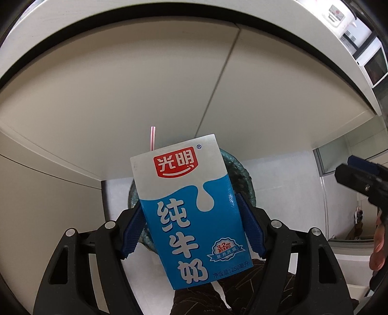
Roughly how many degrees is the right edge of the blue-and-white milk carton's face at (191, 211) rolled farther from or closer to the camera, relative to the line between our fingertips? 3° farther
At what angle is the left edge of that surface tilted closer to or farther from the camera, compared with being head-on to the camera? 3° closer
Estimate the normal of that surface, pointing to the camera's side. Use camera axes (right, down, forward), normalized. (0.07, -0.28, -0.96)
